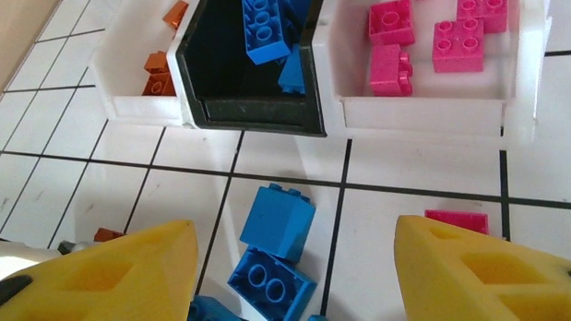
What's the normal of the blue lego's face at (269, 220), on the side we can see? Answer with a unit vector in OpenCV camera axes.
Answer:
x=-0.44, y=-0.35, z=-0.83
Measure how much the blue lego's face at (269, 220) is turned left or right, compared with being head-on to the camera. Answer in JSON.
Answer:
{"direction": "left", "degrees": 29}
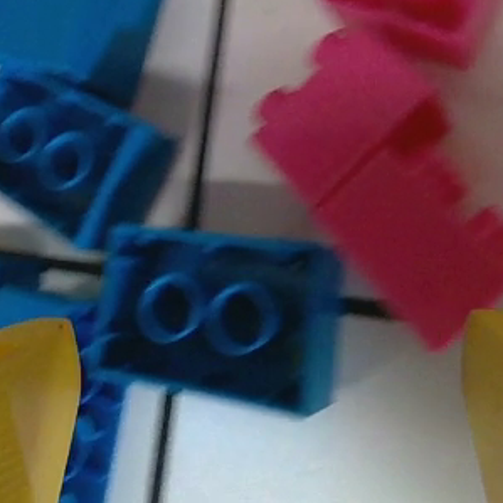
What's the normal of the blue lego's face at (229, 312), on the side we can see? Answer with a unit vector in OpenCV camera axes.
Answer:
x=-0.38, y=-0.07, z=-0.92
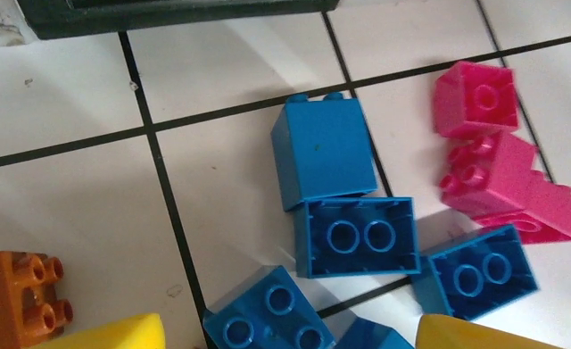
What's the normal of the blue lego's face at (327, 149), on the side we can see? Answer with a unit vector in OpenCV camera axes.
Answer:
x=0.21, y=-0.25, z=-0.95
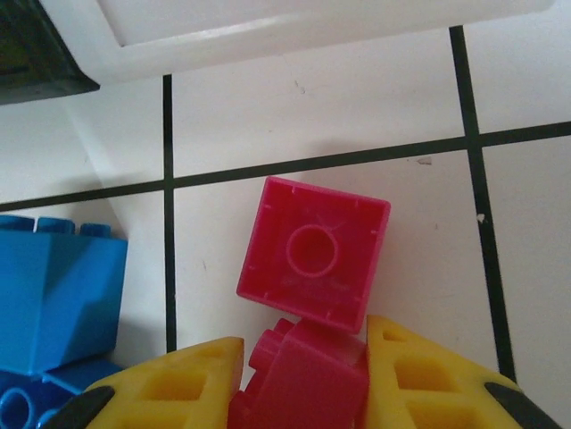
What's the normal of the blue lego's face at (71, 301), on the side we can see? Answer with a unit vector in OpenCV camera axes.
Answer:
x=0.96, y=0.03, z=-0.29
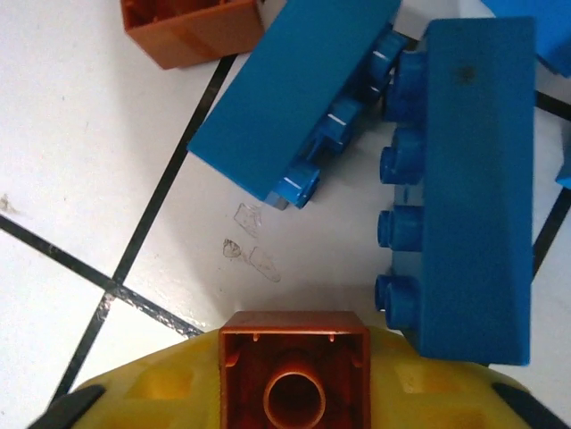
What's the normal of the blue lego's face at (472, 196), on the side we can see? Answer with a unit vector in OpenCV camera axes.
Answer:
x=-0.13, y=-0.05, z=-0.99
